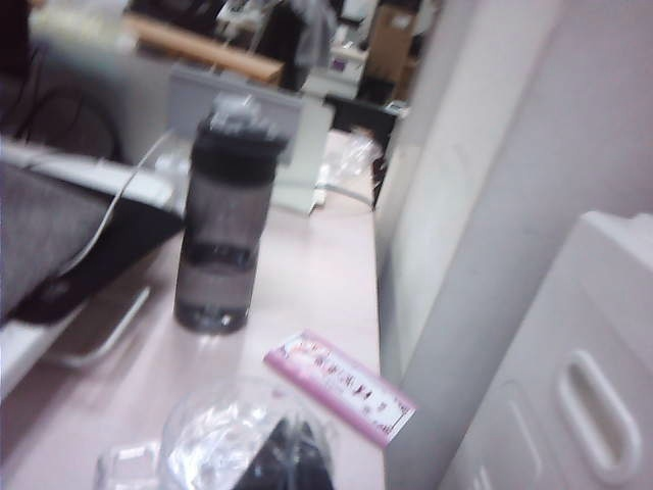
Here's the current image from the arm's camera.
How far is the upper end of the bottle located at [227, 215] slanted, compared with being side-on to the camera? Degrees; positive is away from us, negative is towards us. -28
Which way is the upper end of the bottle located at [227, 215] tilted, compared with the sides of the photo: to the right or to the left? right
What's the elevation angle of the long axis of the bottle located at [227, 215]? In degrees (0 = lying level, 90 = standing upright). 88 degrees
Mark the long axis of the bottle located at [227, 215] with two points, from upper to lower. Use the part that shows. [247, 95] and [207, 332]
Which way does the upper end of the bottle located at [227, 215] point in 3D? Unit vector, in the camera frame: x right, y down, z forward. [0.25, -0.86, -0.45]
